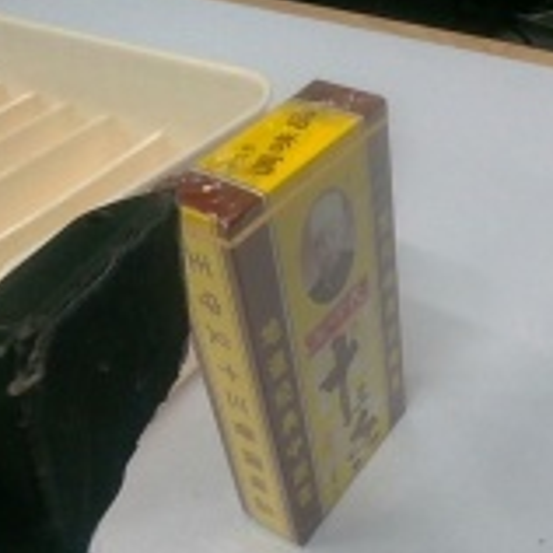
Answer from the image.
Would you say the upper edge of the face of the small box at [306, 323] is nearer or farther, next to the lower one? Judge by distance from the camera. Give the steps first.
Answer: Normal (right, down, forward): x=0.74, y=0.36, z=-0.57
Result: Nearer.
